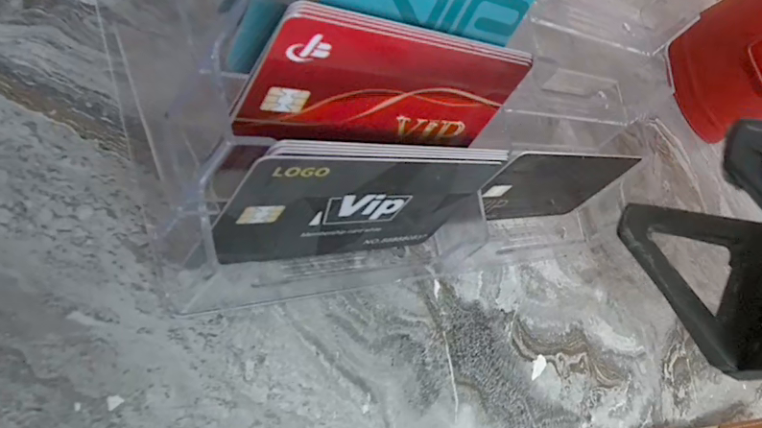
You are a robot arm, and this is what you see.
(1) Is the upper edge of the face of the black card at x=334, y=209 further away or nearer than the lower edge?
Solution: nearer
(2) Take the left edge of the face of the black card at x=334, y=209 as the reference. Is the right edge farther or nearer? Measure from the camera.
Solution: farther
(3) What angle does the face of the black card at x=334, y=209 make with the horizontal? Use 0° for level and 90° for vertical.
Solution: 75 degrees
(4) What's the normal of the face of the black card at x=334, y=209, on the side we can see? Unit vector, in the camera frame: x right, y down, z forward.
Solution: x=0.36, y=0.85, z=-0.39
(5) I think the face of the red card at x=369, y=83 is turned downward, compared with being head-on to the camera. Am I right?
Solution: yep
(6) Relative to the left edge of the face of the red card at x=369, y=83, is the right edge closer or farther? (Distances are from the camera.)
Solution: farther
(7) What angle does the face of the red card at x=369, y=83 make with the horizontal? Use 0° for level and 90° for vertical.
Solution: 70 degrees
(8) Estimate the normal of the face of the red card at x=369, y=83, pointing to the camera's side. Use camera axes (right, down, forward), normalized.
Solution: x=0.39, y=0.80, z=-0.45
